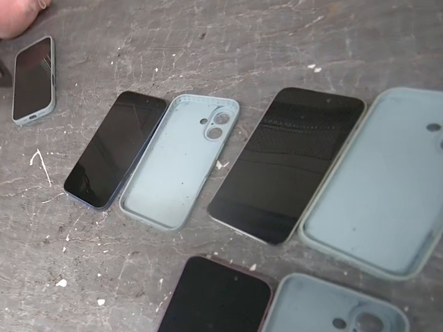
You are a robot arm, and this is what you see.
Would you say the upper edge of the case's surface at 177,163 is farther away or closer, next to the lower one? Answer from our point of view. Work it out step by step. Normal (right, down, forward): [0.01, -0.54, -0.84]
Result: Farther away
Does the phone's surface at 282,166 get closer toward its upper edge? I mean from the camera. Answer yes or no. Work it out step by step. Normal (right, down, forward): [0.01, -0.53, -0.85]
Result: No
